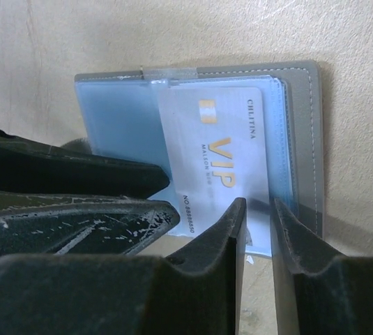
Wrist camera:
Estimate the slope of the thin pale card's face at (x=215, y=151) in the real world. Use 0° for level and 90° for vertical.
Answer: 5 degrees
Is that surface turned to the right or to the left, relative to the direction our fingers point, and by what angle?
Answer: 24 degrees left
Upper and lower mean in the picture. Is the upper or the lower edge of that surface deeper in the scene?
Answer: lower
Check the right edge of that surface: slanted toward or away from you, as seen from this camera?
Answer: toward
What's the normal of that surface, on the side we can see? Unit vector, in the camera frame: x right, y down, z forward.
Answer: x=-0.57, y=0.36, z=-0.74
